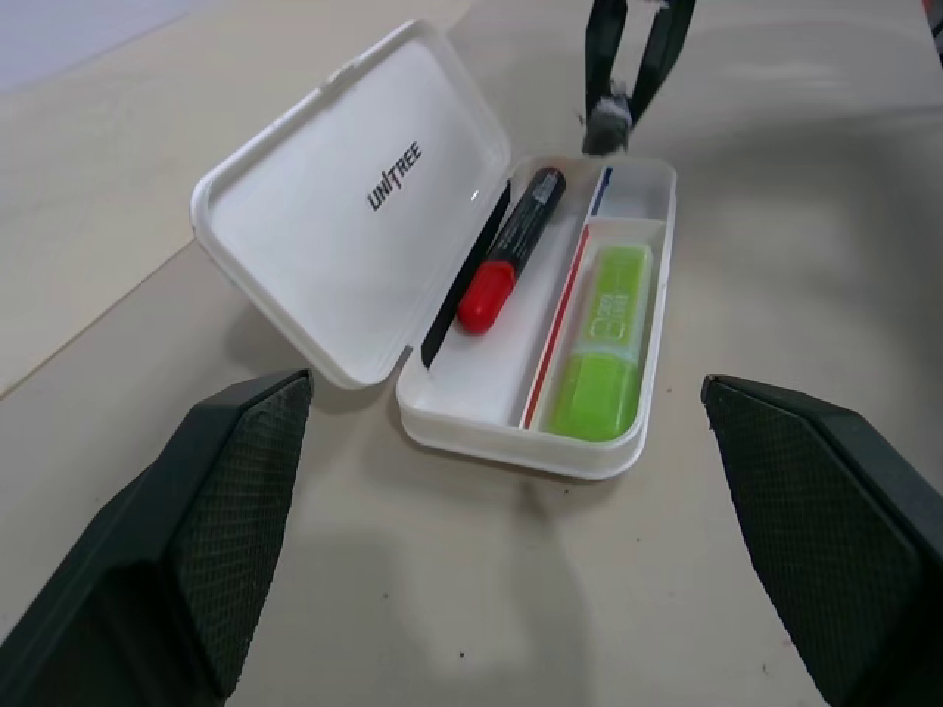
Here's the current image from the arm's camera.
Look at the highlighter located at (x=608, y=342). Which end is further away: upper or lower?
Upper

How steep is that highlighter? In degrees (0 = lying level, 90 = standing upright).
1°

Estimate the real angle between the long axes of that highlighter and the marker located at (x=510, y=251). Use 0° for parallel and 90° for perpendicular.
4°

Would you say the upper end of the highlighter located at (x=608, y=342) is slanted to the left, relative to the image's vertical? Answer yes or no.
No

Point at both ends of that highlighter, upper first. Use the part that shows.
(x=631, y=242) and (x=585, y=441)

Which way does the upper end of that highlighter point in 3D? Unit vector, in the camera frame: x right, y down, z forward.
(0.31, -0.68, 0.66)

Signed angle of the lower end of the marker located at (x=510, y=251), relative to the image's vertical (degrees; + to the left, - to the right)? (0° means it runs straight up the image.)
29

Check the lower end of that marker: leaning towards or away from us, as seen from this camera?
Towards

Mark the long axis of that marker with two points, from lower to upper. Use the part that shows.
(x=465, y=330) and (x=556, y=169)

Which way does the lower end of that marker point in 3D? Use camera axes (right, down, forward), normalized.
(-0.37, 0.69, -0.62)

